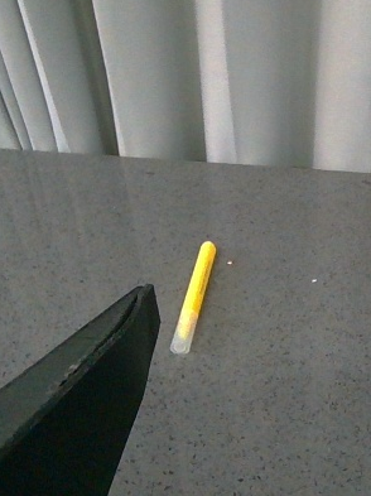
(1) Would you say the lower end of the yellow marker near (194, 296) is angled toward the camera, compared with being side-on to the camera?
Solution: yes
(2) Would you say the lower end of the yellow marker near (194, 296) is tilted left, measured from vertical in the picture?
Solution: yes
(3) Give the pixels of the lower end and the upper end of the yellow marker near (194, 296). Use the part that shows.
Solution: (178, 354) and (210, 242)
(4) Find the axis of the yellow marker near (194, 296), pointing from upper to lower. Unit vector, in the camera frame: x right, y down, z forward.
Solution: x=-0.22, y=0.66, z=-0.72
